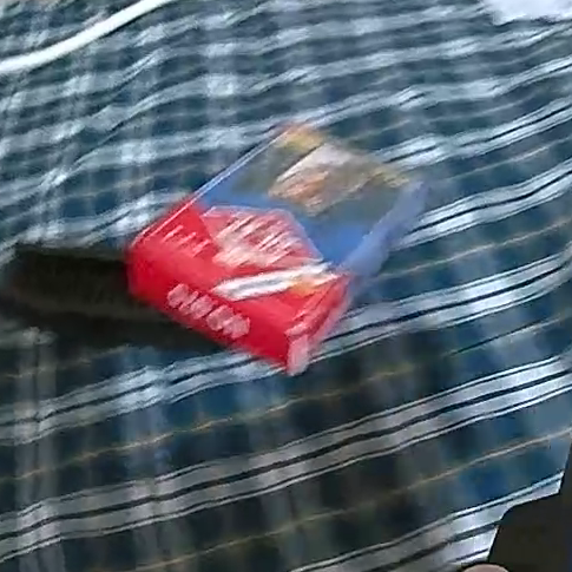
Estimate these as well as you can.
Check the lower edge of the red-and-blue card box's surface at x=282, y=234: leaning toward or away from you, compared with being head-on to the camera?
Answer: Toward me
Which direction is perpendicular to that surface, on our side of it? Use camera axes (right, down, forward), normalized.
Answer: (0.06, -0.74, -0.67)
